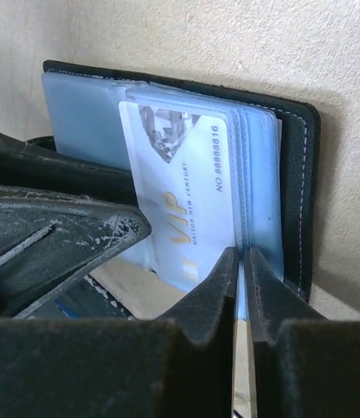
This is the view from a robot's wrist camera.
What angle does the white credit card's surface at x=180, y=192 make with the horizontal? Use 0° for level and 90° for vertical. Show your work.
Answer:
Normal (right, down, forward): x=-0.65, y=0.43, z=-0.62
Up: x=-0.71, y=0.37, z=-0.60
Result: 5°
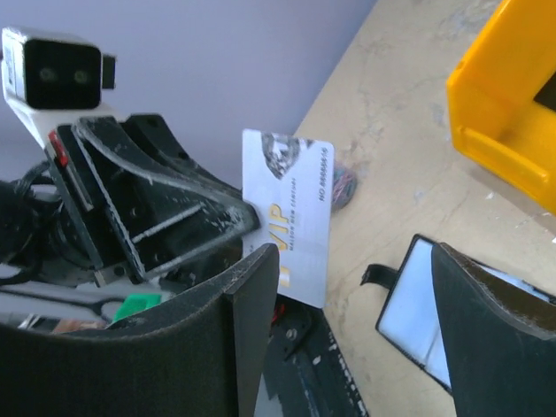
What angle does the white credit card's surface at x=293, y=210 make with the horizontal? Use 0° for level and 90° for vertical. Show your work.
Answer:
Normal (right, down, forward): x=-0.61, y=0.25, z=-0.75
Up: x=-0.85, y=-0.31, z=-0.43
Result: 40°
